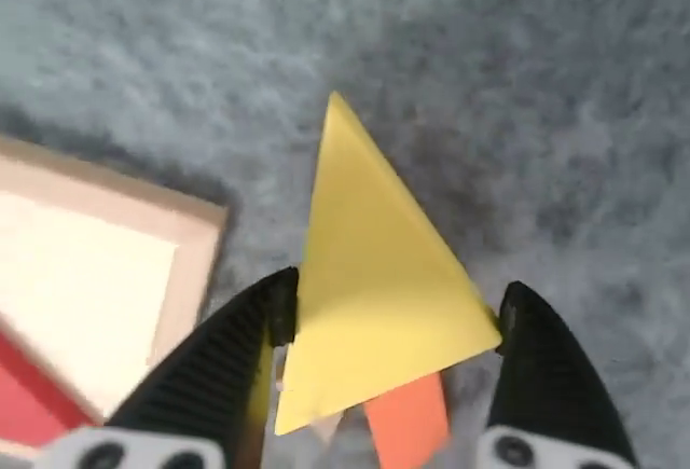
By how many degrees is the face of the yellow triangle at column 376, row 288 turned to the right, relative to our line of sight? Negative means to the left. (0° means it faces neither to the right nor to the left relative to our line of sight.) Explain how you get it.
Normal (right, down, forward): (-0.17, 0.40, -0.90)
Result: -7

